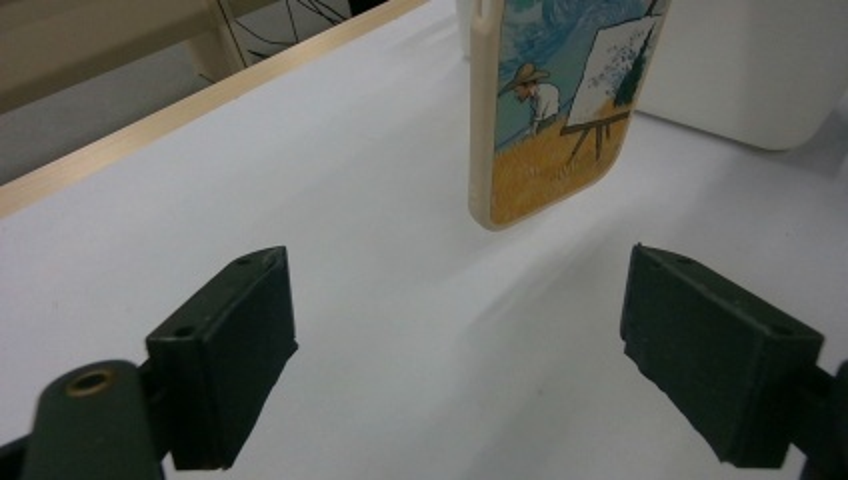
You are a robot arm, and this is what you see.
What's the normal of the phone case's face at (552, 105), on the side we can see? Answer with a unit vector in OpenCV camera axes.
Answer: (0.49, 0.55, -0.68)
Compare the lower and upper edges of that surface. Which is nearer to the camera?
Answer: Upper
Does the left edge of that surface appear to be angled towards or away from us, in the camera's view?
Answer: Towards
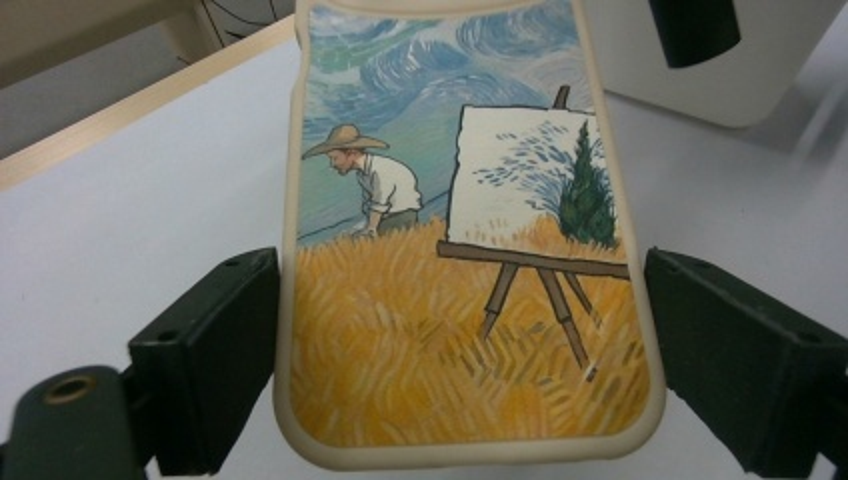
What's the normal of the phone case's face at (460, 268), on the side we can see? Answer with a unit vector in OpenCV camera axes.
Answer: (-0.01, -0.38, -0.92)
